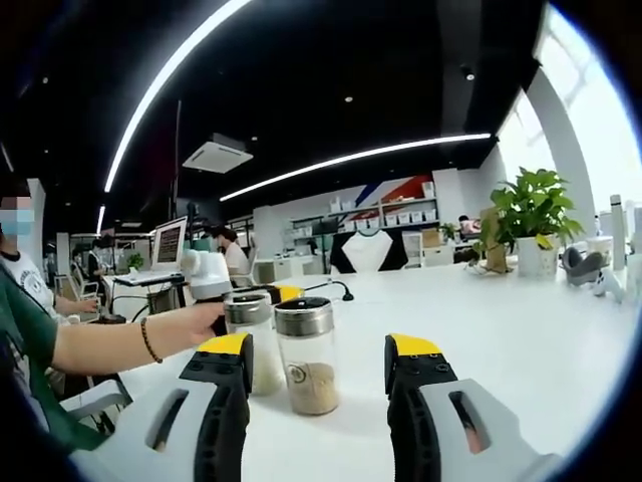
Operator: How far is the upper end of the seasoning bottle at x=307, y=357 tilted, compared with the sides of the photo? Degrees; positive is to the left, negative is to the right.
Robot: 7
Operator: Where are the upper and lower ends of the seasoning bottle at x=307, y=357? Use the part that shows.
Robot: x=300, y=298 and x=315, y=415
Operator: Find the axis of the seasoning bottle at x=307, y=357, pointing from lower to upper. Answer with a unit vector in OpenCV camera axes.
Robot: x=-0.08, y=-1.00, z=0.03
